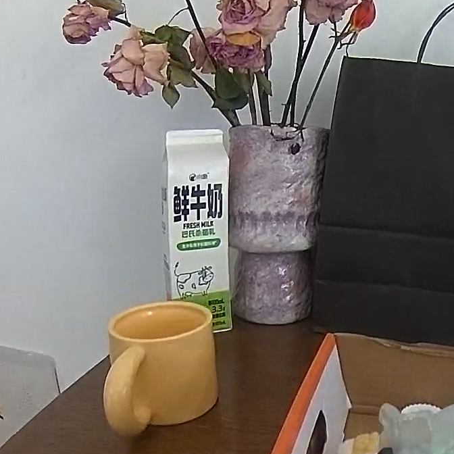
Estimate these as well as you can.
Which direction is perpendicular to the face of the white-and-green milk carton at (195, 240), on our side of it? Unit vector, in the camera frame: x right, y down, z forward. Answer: x=0.22, y=0.14, z=-0.97
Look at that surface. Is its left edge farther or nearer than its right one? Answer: nearer
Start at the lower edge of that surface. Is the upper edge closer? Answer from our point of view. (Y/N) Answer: Y
